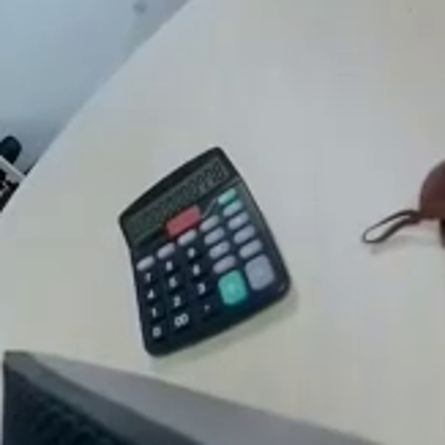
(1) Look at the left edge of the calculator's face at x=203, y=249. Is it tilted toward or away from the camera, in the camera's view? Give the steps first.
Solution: Normal (right, down, forward): [-0.45, -0.46, -0.76]
Result: away
